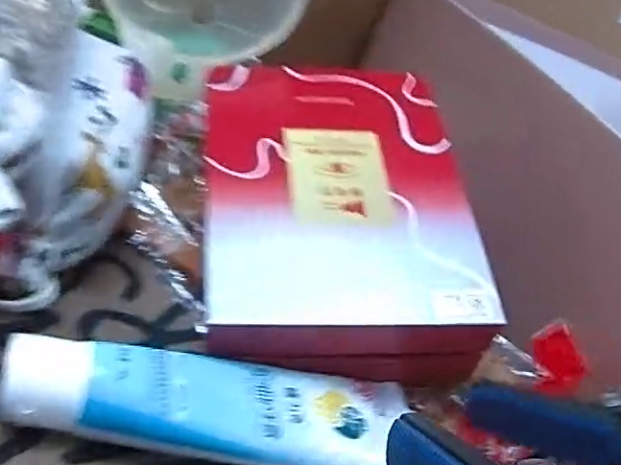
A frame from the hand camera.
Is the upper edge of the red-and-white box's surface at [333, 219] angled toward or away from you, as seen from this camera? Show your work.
Normal (right, down, forward): [0.15, -0.68, -0.71]
Result: Away.
